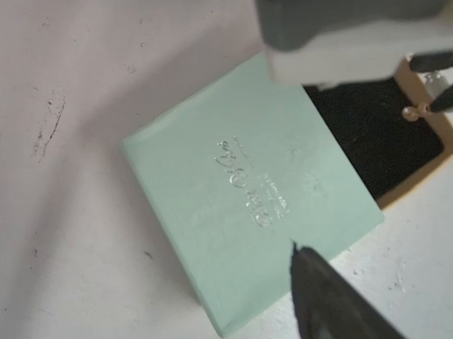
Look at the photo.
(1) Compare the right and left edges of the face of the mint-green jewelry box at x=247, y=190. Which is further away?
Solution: Right
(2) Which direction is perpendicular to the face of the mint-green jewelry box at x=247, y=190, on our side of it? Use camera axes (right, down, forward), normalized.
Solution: (0.32, 0.06, -0.95)
